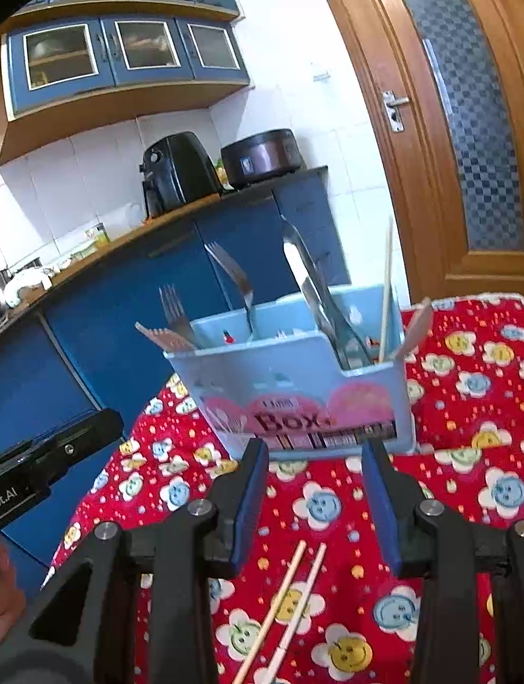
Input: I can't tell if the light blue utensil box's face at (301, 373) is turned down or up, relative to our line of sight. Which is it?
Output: Down
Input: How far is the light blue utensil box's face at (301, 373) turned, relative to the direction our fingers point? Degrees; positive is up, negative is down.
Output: -22
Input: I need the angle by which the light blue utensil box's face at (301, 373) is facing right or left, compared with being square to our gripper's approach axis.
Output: Left by 7°
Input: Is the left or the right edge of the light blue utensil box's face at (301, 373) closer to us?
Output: Right
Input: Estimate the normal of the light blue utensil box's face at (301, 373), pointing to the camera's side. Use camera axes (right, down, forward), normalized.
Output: [-0.24, 0.54, -0.81]
